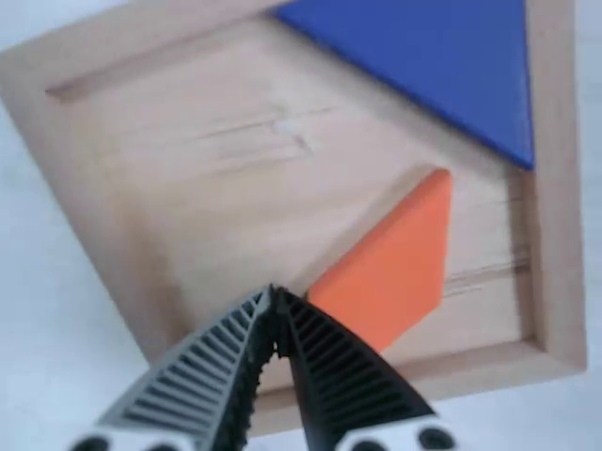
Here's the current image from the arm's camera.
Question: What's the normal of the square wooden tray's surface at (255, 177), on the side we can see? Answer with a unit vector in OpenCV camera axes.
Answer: [-0.04, 0.39, -0.92]

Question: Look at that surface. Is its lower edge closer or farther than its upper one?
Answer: farther

